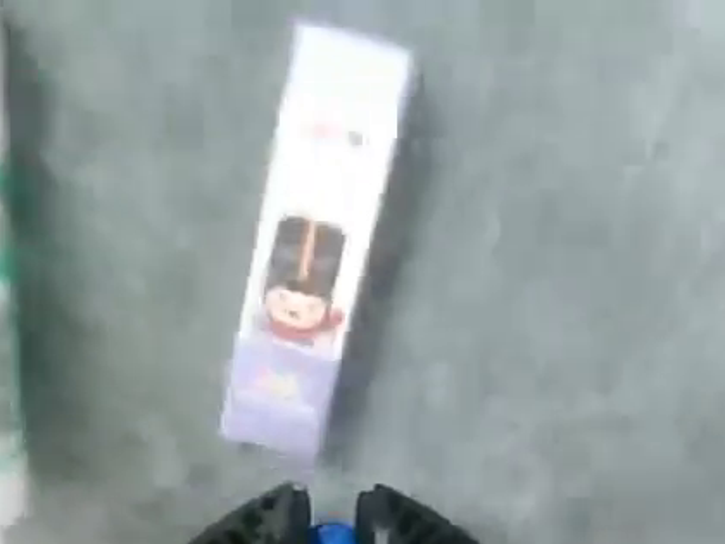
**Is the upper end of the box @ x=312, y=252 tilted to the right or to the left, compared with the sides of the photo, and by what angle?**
To the right by 13°.

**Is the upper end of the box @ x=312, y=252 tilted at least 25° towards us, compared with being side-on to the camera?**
No.

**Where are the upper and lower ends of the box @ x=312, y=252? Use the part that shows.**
x=361, y=35 and x=267, y=450

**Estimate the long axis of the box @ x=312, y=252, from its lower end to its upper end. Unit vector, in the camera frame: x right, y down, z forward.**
x=0.25, y=-0.94, z=-0.23

